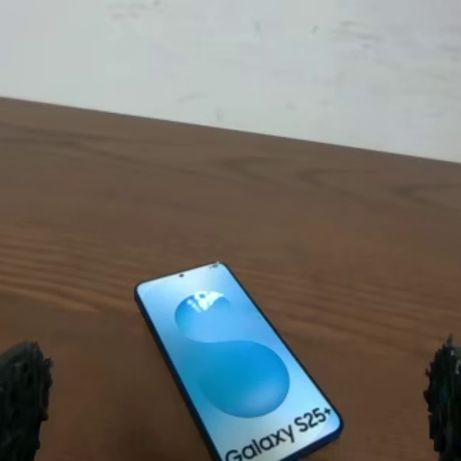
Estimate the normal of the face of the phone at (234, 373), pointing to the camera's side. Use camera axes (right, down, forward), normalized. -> x=0.10, y=-0.81, z=-0.58
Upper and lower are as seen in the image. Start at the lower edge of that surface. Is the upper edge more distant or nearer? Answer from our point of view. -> More distant.
